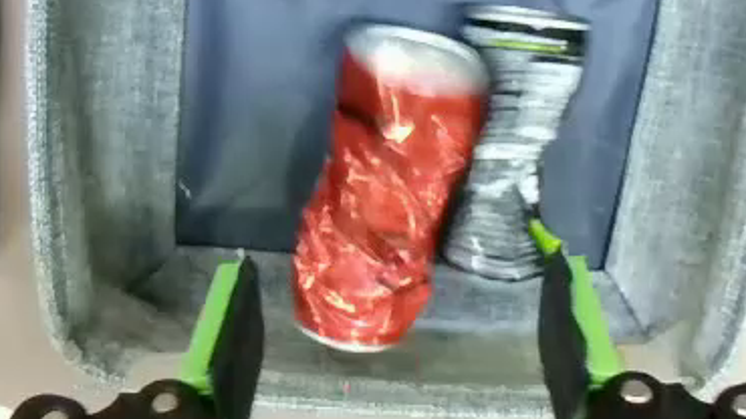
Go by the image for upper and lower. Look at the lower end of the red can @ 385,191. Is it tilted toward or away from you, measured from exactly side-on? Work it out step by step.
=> Ends: lower 342,350; upper 427,31
Axis, upper to lower (right, down, forward): (-0.23, 0.89, 0.39)
Result: away from me
